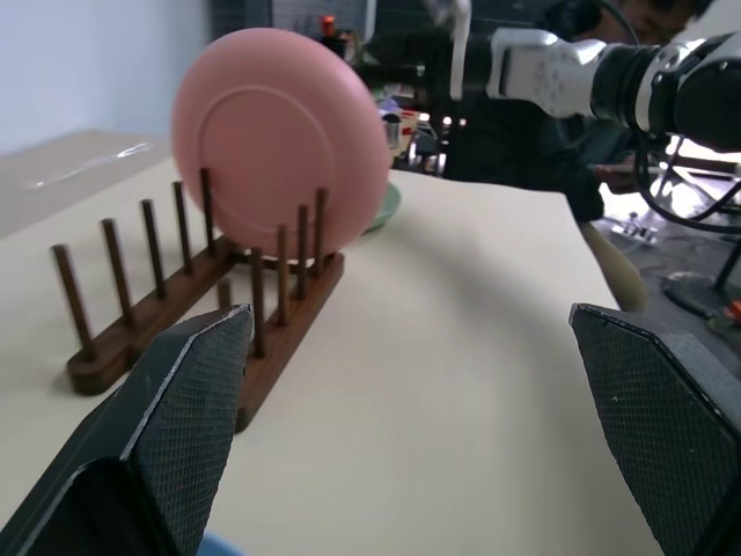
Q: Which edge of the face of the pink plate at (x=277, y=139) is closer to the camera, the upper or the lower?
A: upper
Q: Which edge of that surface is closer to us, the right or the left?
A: right
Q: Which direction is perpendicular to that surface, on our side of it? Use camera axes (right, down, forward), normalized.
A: x=-0.20, y=0.46, z=-0.86
